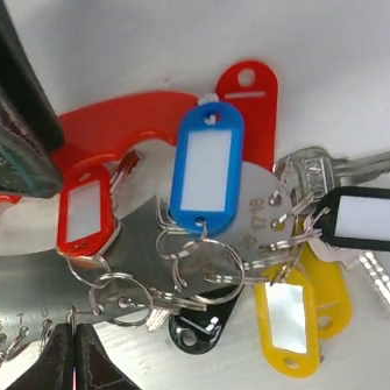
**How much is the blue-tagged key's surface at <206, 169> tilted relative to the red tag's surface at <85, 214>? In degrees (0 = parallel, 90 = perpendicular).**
21°

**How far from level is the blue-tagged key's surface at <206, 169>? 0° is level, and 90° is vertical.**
24°

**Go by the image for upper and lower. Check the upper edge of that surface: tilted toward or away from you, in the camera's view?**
Away

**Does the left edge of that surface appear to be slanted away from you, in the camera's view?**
Yes

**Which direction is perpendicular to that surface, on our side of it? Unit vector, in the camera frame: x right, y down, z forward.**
x=-0.17, y=-0.37, z=-0.92

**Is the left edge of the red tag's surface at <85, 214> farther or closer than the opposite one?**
Farther

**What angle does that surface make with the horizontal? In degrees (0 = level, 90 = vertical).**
44°

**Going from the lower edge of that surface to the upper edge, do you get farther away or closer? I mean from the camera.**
Farther away

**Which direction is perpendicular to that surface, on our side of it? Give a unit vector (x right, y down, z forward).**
x=-0.21, y=-0.66, z=-0.72

